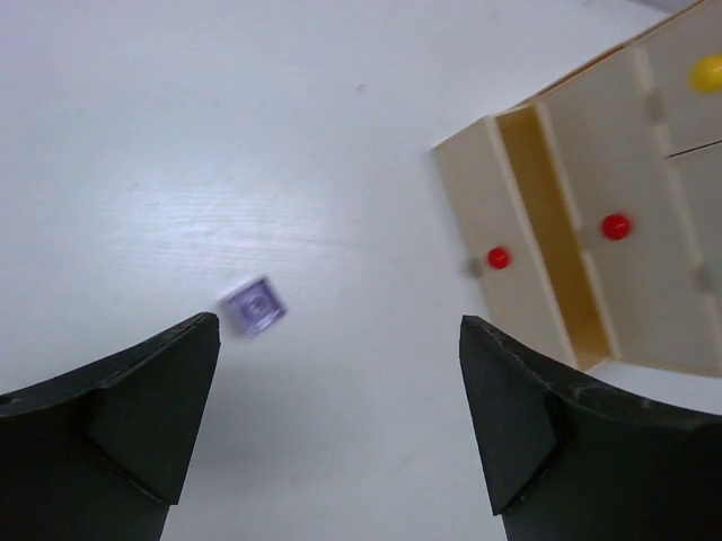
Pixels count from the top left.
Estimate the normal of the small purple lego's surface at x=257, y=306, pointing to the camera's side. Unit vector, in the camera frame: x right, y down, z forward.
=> [0.34, -0.05, -0.94]
